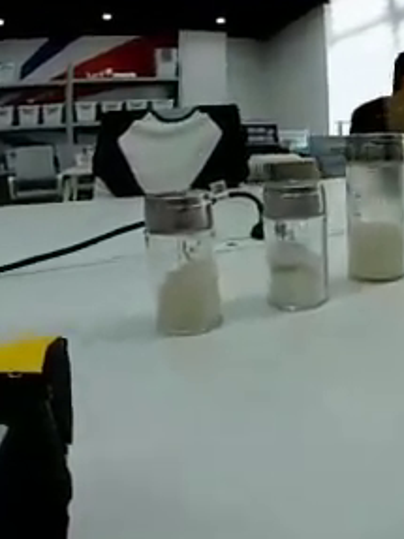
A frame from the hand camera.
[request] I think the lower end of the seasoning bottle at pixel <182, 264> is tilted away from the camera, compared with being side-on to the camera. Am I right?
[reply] Yep.
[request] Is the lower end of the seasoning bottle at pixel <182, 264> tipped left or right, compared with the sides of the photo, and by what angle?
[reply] 7 degrees right.
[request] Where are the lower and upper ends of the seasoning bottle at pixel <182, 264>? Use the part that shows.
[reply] <192, 334> and <175, 193>
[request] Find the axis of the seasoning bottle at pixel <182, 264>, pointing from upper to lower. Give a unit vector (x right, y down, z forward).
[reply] x=0.09, y=0.95, z=0.29
